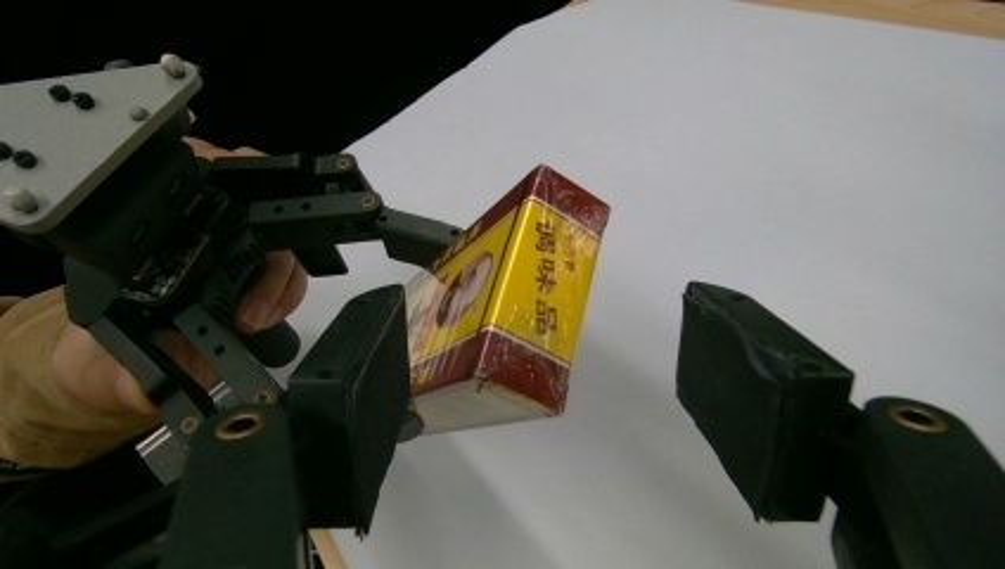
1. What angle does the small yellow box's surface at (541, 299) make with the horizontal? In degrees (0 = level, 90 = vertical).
46 degrees
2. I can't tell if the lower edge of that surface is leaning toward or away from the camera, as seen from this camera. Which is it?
Toward
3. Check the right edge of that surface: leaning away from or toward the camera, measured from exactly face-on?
Away
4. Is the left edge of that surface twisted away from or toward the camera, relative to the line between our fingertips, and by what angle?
26 degrees toward
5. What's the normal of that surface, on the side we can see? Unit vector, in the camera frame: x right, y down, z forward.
[0.44, -0.35, -0.83]
